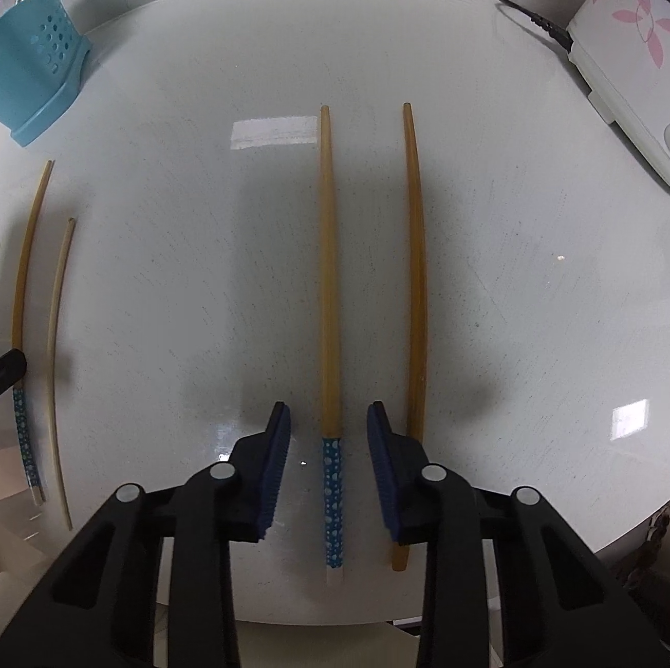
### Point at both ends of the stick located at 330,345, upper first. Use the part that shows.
325,106 and 334,584

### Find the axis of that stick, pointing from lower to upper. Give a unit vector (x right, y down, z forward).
(-0.02, -1.00, 0.10)

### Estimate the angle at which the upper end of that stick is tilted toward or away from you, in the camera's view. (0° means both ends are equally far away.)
7° away

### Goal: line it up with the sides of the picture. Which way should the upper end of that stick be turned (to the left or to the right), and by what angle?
Turn it 1° right

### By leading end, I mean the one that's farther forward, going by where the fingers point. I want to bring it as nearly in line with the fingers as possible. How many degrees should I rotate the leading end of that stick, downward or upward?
Turn it 70° down

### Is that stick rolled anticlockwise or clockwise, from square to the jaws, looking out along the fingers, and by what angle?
1° anticlockwise

